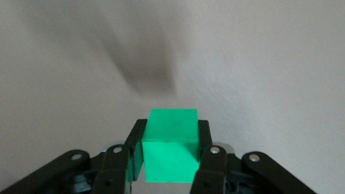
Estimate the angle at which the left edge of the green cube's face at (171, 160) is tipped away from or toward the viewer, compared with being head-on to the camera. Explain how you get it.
Normal (right, down, forward): [-0.06, 0.46, -0.89]
Result: Away from the viewer by 4°
